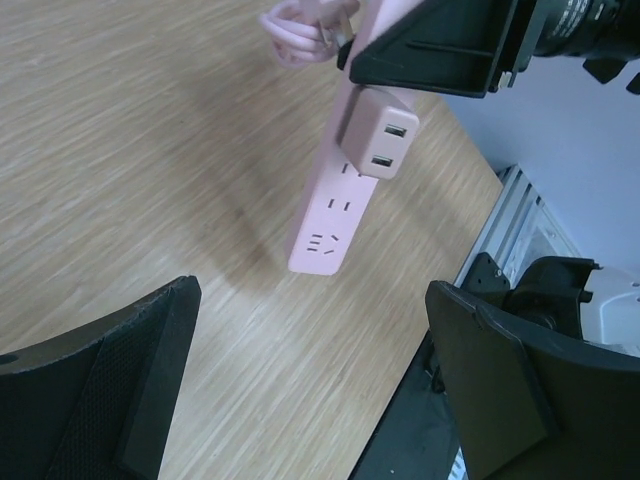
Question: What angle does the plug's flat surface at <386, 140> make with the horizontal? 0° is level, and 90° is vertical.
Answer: 53°

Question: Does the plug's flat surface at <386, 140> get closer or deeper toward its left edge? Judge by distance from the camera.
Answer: Closer

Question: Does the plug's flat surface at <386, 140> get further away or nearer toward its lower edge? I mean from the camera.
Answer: Further away

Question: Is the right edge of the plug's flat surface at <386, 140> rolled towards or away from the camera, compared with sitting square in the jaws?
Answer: Away

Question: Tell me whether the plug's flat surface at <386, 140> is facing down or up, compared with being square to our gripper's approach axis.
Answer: Up

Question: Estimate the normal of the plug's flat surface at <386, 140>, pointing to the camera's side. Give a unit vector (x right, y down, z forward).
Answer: [0.15, 0.56, -0.81]

